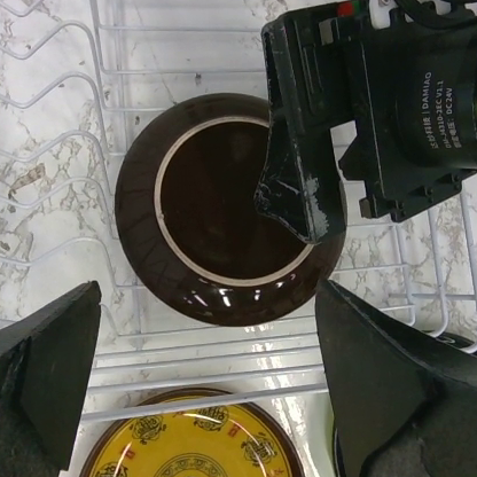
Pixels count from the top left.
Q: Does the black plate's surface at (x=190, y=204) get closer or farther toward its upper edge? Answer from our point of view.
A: farther
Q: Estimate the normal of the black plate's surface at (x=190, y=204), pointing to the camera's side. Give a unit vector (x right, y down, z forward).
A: (0.20, -0.11, -0.97)
